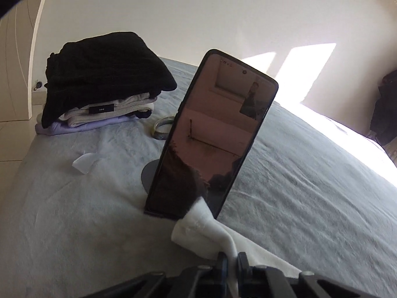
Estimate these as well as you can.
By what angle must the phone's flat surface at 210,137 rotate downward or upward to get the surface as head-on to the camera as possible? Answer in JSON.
{"turn": "up", "degrees": 10}
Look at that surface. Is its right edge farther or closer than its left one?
farther
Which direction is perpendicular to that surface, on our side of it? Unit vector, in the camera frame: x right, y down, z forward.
x=0.13, y=0.22, z=-0.97
